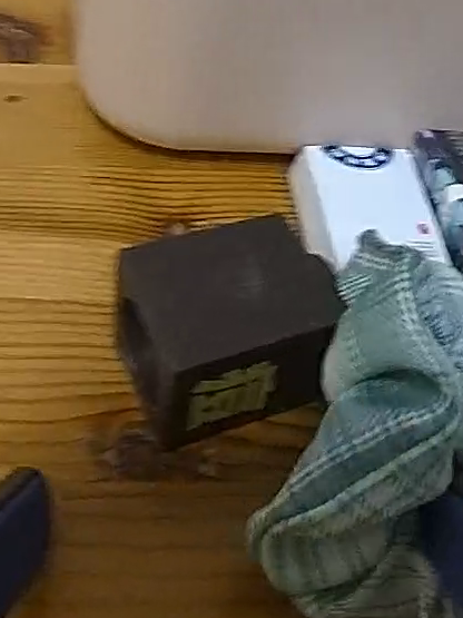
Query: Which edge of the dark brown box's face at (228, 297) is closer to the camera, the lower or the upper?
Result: the lower edge
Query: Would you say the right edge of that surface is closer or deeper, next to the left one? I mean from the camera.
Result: deeper
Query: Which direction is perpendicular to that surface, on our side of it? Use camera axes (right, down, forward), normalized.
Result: x=0.14, y=-0.61, z=-0.78
